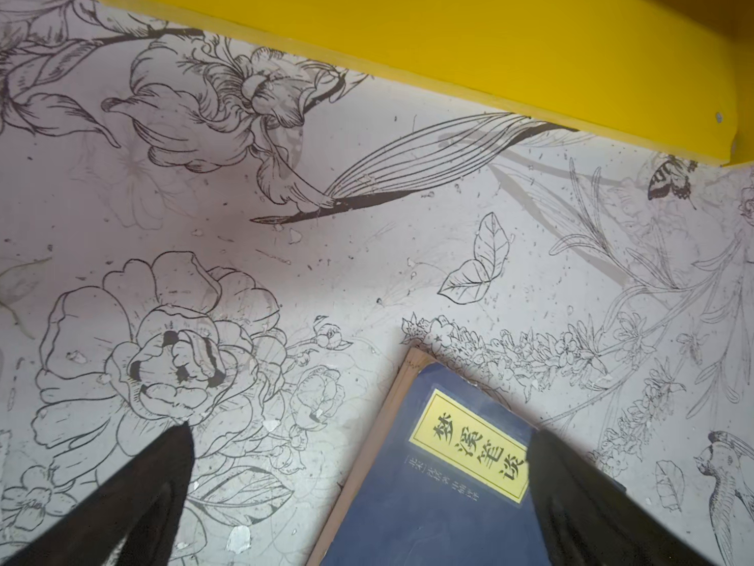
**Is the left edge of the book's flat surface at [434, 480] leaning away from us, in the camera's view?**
no

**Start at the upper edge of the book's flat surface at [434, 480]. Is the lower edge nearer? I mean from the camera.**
no

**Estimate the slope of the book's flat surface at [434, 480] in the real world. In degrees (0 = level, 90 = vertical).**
4°

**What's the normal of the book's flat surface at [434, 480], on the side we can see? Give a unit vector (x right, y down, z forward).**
x=0.36, y=0.09, z=-0.93

